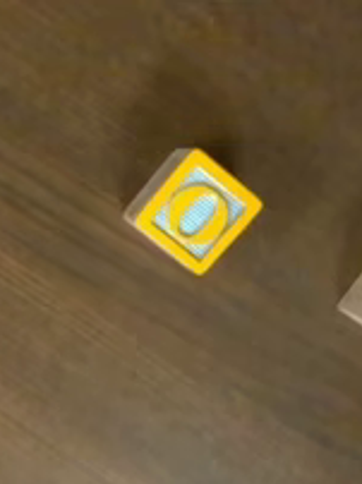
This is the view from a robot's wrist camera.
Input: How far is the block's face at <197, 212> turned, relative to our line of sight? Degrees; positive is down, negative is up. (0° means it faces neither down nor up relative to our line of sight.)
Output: 5
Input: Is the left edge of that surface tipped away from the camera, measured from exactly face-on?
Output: No
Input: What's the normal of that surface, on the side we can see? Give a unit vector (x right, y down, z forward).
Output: (0.16, 0.12, -0.98)
